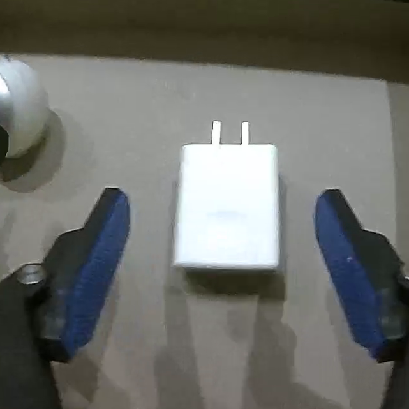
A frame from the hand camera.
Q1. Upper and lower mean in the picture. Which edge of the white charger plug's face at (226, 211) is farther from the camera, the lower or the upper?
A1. Upper

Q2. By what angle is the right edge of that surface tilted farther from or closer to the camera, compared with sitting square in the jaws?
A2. 5° closer

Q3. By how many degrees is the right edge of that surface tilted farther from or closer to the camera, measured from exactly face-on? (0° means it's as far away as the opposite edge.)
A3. 3° closer

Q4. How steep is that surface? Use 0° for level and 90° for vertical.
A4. 1°

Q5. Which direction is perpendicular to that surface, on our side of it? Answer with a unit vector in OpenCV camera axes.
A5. (-0.11, -0.28, -0.95)

